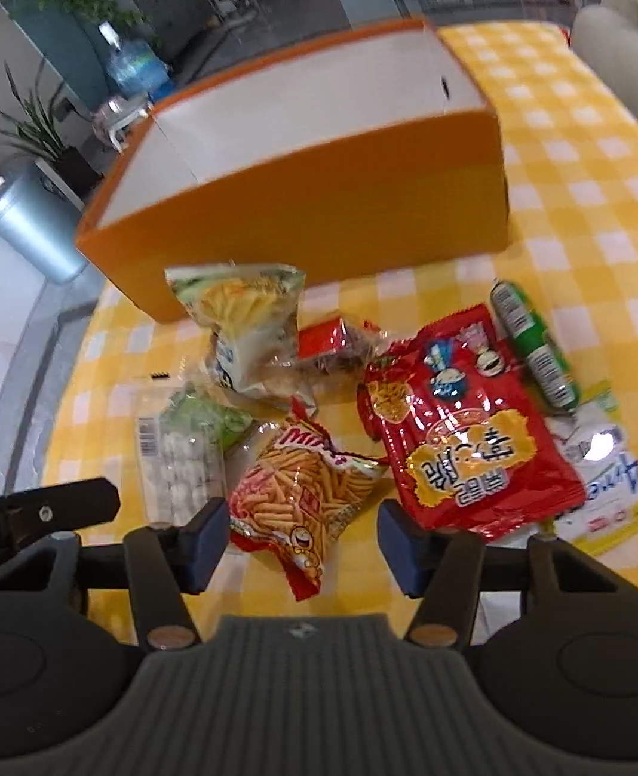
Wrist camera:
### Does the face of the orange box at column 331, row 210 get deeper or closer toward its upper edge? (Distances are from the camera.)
Closer

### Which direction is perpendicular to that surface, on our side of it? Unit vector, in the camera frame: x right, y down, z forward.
(-0.01, 0.88, -0.48)

